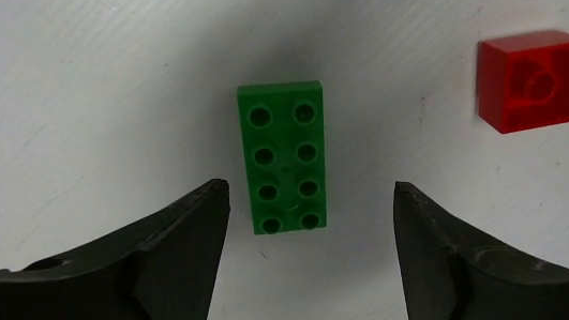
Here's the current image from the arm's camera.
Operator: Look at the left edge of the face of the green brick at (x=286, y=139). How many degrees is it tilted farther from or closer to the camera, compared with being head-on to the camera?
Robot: Closer by 7°.
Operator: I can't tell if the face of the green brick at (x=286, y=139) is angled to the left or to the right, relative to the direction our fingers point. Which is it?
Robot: Right.
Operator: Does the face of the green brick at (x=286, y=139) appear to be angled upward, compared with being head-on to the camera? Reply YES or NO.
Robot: NO
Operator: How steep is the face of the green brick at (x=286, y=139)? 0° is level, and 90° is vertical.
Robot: 3°.
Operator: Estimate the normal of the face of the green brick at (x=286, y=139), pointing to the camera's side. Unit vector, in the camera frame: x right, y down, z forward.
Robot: [0.11, 0.43, -0.90]
